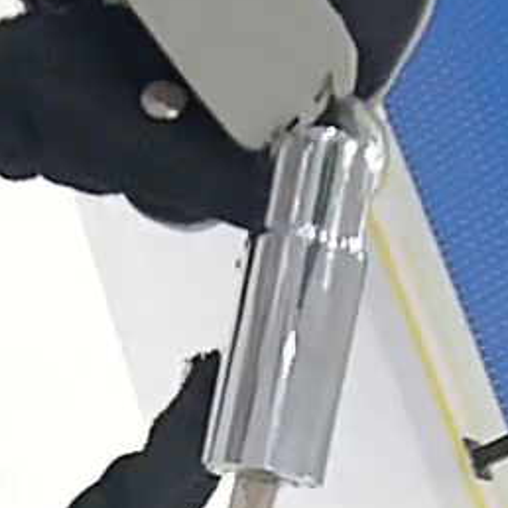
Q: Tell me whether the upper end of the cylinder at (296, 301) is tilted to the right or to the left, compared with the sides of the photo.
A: right
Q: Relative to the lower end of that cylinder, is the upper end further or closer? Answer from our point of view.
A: further
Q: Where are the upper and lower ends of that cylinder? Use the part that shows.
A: (342, 98) and (255, 482)
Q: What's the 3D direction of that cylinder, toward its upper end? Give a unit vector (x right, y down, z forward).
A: [0.22, -0.94, 0.28]
